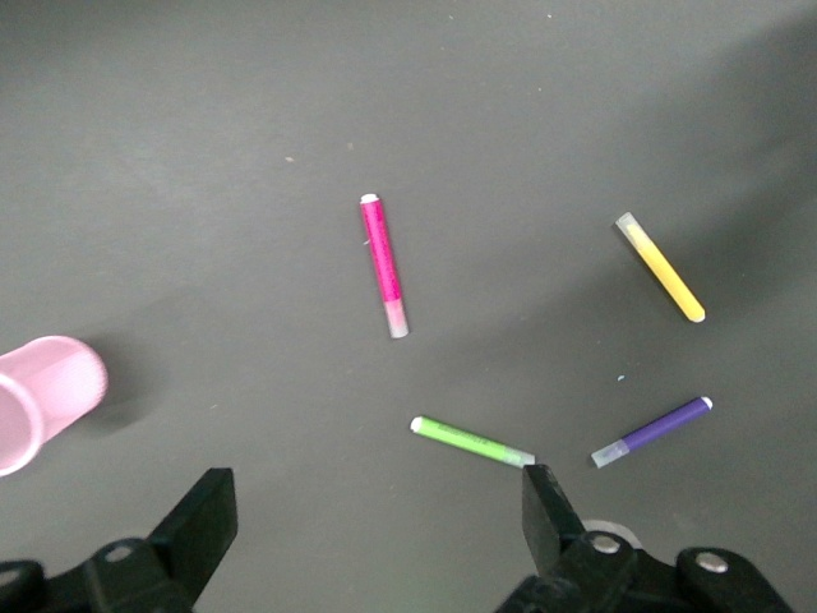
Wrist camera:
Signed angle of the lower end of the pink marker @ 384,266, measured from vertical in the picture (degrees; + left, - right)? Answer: -12
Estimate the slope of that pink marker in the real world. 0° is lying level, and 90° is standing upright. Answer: 0 deg.
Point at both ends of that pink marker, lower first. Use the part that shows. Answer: 400,337 and 369,194
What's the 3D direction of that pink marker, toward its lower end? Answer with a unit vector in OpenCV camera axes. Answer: x=0.20, y=0.96, z=0.22
